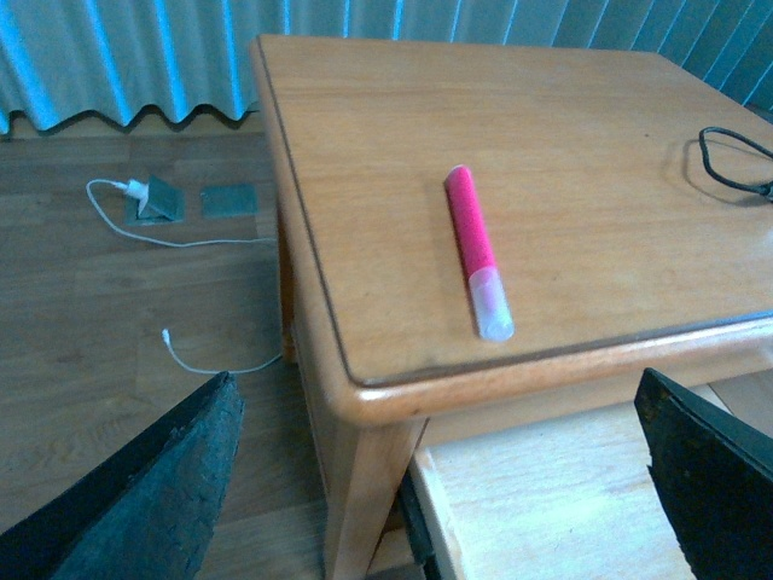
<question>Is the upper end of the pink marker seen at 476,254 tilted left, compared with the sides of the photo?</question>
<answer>Yes</answer>
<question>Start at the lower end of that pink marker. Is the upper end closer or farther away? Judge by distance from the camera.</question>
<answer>Farther away</answer>
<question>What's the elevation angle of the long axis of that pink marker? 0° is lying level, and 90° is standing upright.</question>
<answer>1°</answer>
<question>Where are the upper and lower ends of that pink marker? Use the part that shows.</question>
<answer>453,167 and 499,341</answer>
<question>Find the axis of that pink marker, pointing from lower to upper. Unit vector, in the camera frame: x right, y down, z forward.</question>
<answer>[-0.04, -0.71, 0.70]</answer>
